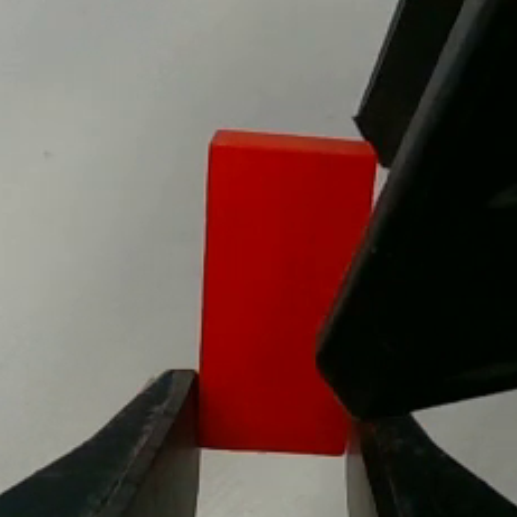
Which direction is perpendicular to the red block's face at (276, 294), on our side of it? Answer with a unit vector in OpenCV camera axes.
[0.01, 0.23, -0.97]

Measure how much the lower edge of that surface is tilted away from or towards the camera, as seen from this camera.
Away by 16 deg.

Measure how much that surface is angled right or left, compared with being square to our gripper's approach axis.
Right by 5 deg.

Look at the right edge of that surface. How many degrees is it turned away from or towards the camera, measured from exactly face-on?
Away by 2 deg.

